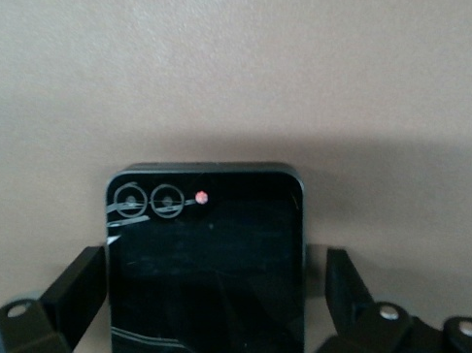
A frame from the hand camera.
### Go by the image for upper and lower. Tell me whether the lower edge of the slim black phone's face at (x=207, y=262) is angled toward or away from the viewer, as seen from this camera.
Away from the viewer

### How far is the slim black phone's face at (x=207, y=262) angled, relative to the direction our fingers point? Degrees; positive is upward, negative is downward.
4

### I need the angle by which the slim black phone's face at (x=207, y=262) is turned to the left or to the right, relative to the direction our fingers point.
2° to the left

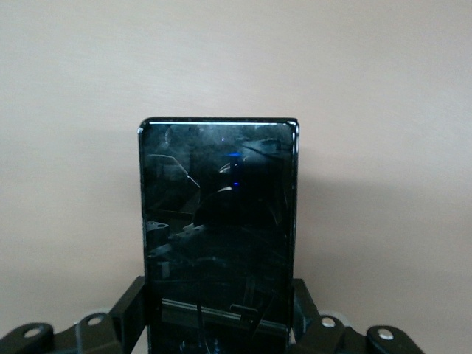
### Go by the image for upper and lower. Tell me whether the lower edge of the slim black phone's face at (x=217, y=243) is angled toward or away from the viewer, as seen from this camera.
Away from the viewer

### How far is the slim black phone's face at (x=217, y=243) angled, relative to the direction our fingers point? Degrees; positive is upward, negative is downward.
-3

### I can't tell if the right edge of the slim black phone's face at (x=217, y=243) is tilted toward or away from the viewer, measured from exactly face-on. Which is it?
Toward the viewer

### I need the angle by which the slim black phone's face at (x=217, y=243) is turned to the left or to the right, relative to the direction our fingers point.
5° to the left

